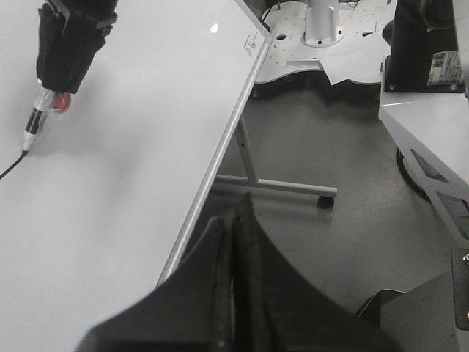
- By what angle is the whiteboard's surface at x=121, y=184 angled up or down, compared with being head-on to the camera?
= up by 12 degrees
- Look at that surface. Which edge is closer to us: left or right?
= left
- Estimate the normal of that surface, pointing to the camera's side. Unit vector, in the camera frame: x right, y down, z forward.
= [0.70, -0.21, -0.69]
